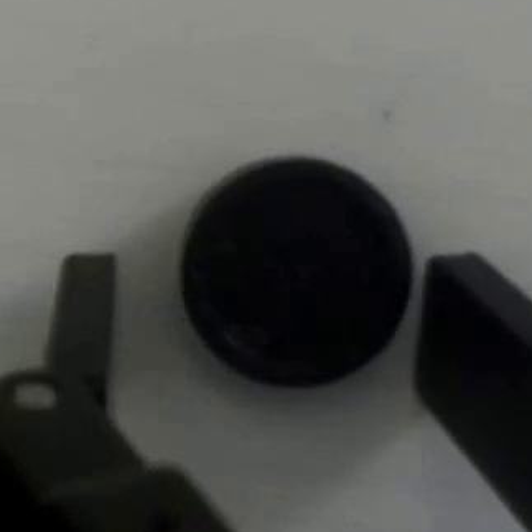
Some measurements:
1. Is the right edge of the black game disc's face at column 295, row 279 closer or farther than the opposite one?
Farther.
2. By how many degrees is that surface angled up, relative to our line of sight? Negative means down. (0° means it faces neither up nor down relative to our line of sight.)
-4
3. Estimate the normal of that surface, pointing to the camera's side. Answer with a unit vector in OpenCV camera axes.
x=0.14, y=0.07, z=-0.99
